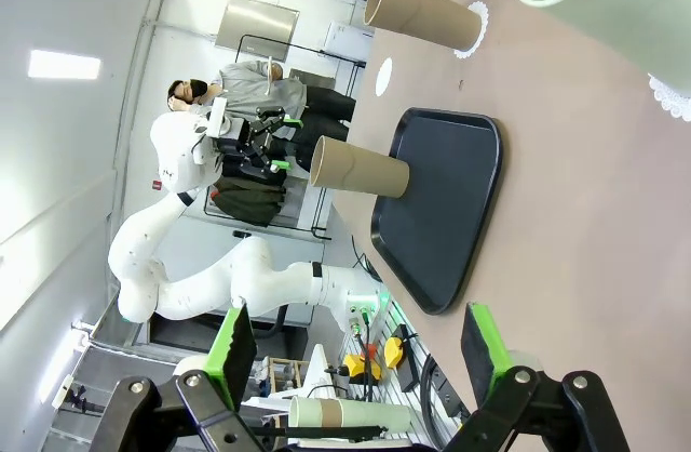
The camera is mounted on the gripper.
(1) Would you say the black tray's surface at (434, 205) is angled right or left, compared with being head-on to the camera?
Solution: Left
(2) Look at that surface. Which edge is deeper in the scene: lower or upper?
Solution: The upper edge
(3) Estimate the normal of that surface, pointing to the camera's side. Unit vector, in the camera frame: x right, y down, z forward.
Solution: [-0.94, -0.17, -0.28]
